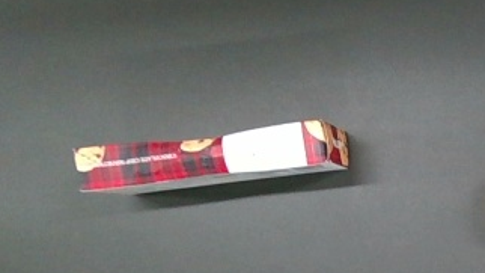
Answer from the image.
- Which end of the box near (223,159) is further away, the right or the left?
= the left end
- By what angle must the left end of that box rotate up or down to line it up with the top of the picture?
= turn it up by 6 degrees
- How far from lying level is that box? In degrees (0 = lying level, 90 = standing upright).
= 1 degree
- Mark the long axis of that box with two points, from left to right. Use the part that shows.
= (77,175) and (348,146)
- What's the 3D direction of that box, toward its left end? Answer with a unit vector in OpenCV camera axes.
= (-0.92, 0.15, 0.36)
